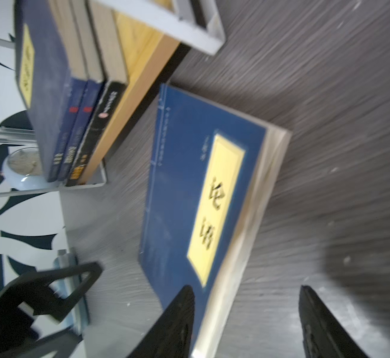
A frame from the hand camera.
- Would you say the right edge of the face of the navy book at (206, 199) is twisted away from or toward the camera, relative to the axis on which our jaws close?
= Toward the camera.
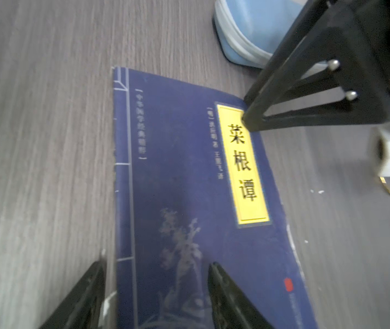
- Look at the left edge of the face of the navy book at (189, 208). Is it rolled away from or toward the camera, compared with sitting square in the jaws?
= Toward the camera.
